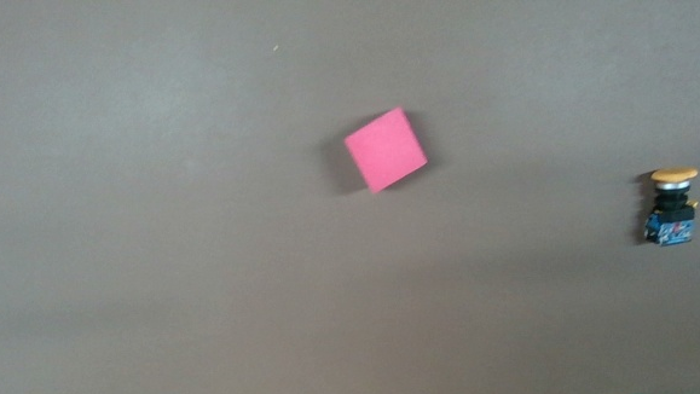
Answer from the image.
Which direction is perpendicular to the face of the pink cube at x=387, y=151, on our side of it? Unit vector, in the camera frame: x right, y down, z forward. (0.00, 0.12, -0.99)
